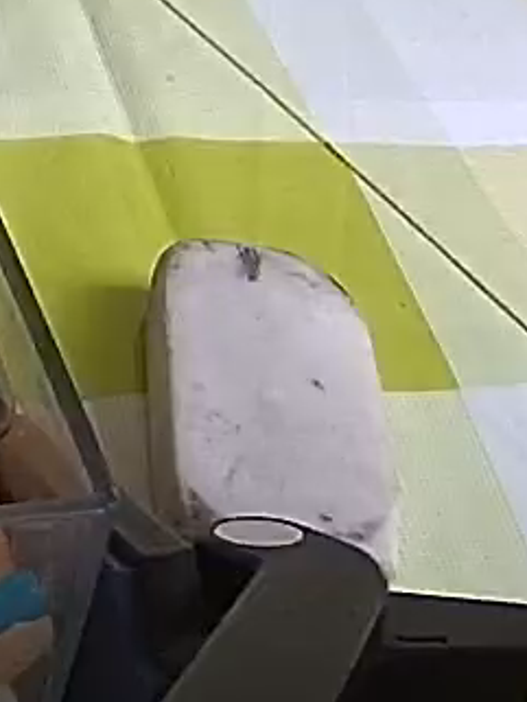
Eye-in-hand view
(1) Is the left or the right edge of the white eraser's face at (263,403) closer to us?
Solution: left
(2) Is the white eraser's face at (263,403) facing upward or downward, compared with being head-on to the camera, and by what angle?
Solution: 49° up
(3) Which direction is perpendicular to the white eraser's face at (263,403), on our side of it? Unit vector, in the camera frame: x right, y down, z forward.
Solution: [0.23, -0.75, -0.61]
